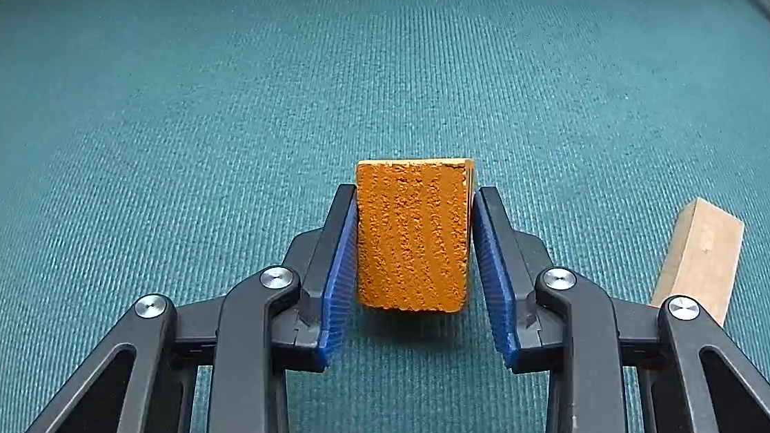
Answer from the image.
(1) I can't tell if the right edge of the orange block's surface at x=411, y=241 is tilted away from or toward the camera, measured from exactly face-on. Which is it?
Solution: toward
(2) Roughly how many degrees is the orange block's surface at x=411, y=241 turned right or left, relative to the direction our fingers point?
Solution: left by 9°
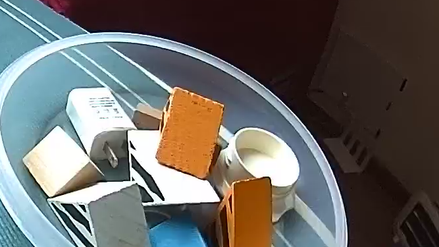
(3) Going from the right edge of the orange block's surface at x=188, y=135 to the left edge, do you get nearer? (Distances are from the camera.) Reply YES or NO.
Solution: YES
